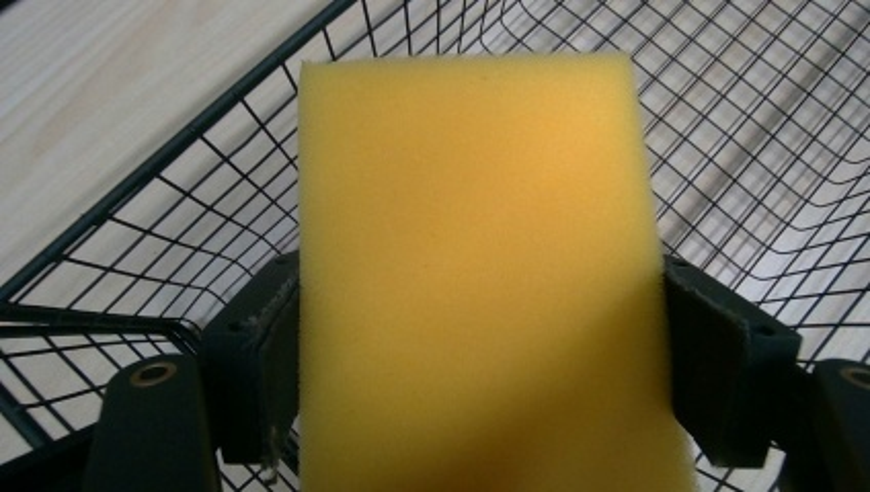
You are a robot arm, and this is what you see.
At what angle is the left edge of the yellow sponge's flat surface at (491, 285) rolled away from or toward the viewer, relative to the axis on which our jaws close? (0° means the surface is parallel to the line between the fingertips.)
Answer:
toward by 3°
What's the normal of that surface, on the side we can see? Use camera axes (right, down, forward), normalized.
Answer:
[0.05, -0.12, -0.99]
